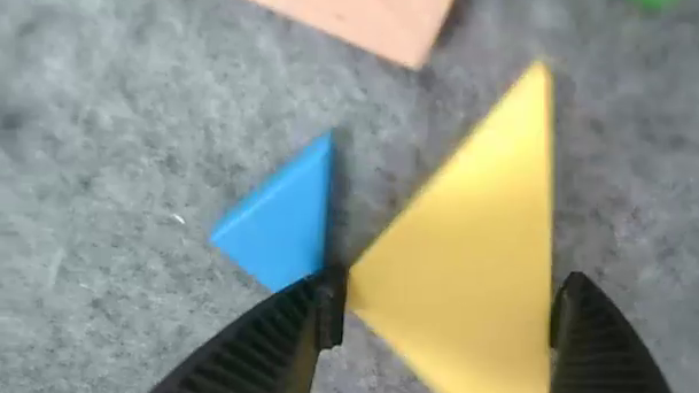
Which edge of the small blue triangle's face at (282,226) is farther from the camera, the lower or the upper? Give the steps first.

Normal (right, down, forward): (-0.05, 0.50, -0.86)
Result: The lower edge

